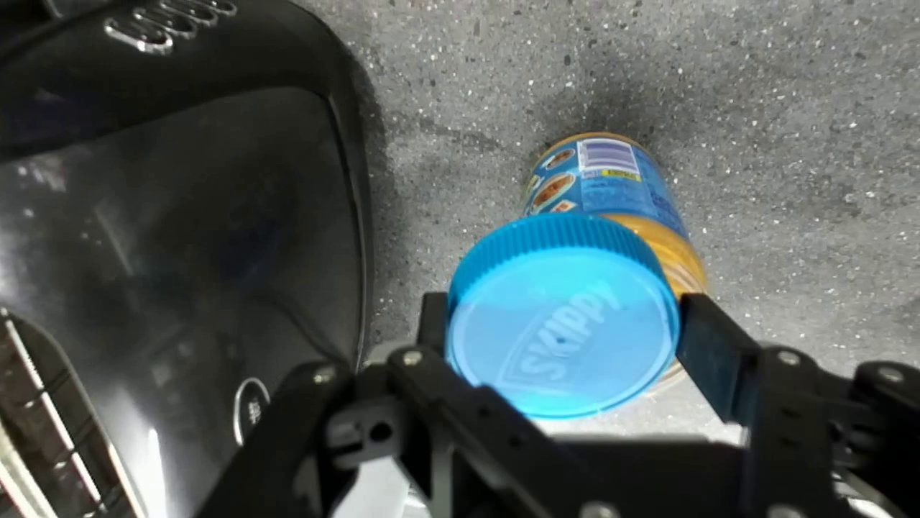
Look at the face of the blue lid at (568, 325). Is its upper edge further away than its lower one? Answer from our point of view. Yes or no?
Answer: No.
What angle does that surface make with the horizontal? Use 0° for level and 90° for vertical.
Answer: 8 degrees.
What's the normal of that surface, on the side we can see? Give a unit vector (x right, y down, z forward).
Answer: (-0.05, 0.45, -0.89)
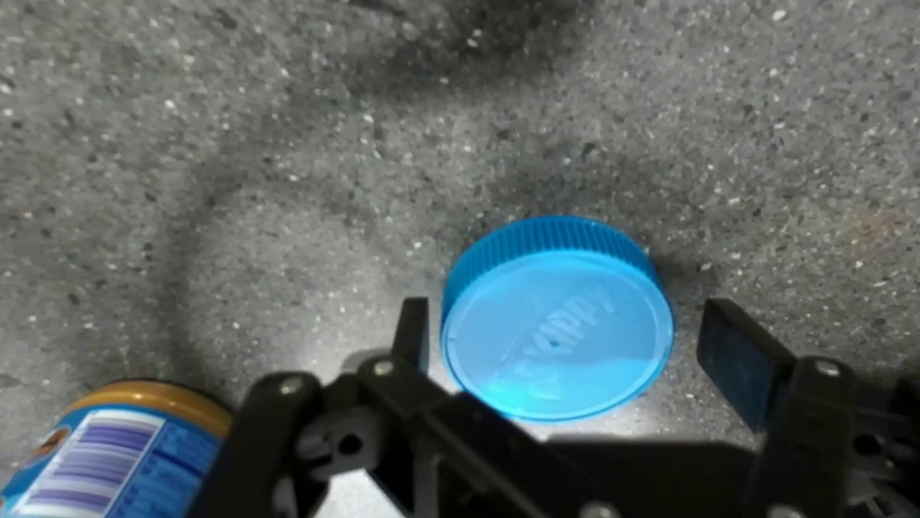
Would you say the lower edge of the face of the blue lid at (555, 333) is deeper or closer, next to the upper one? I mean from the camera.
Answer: Deeper.
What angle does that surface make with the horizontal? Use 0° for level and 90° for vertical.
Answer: 2 degrees.
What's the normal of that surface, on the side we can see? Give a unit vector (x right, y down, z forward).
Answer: (-0.03, 0.54, -0.84)
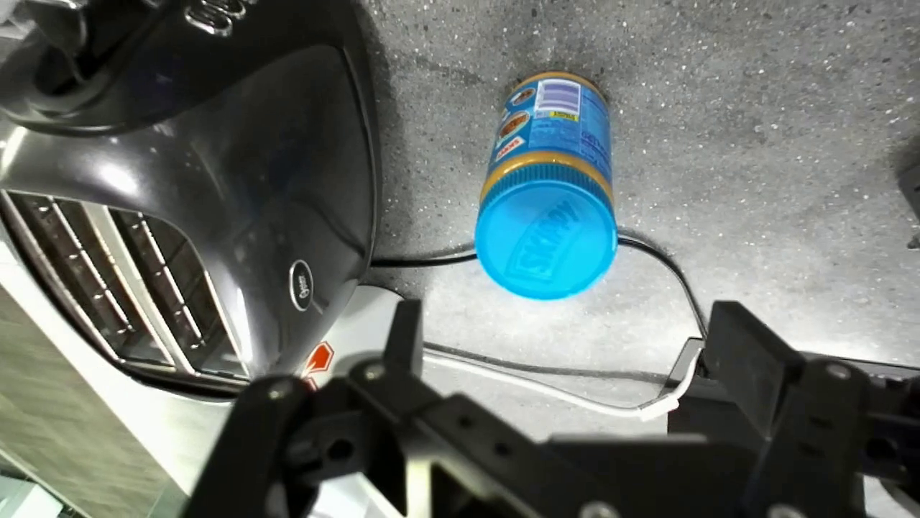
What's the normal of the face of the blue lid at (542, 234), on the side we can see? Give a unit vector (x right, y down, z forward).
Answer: (-0.24, 0.47, -0.85)
